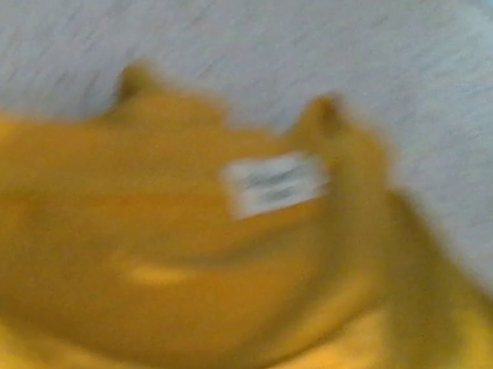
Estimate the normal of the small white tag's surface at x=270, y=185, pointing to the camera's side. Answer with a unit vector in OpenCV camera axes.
[0.58, -0.50, -0.65]
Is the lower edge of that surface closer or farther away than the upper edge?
Closer
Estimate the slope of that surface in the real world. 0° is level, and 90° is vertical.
11°
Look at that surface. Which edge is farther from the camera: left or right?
Right
